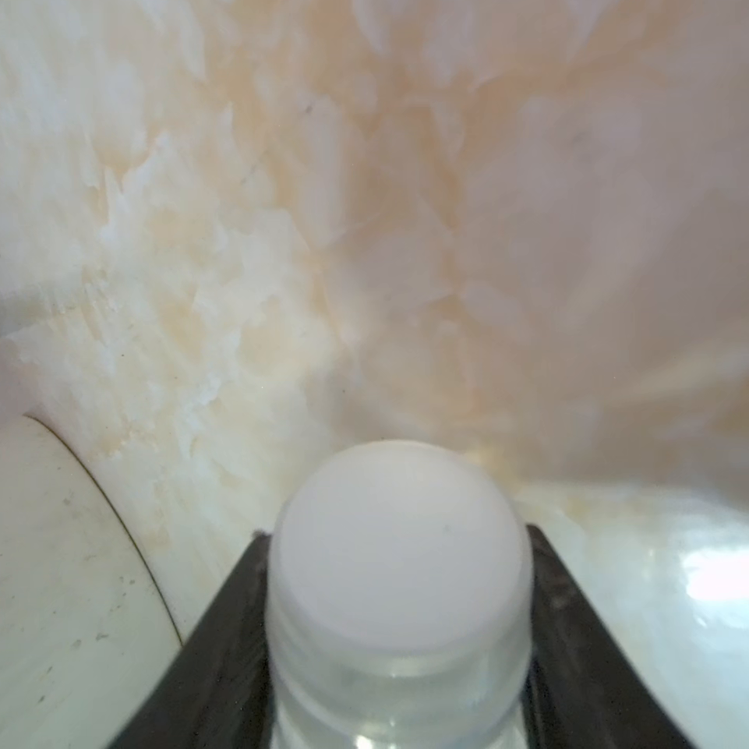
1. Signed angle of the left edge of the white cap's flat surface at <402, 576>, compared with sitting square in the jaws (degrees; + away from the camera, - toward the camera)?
-1
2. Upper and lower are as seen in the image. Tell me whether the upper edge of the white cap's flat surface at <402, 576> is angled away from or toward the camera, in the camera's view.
away from the camera
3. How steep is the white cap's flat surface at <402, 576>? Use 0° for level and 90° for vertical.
84°
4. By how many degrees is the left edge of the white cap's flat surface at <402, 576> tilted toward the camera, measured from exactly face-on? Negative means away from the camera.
2
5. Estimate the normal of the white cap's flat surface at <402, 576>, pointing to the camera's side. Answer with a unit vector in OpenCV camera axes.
(-0.01, -0.74, -0.68)
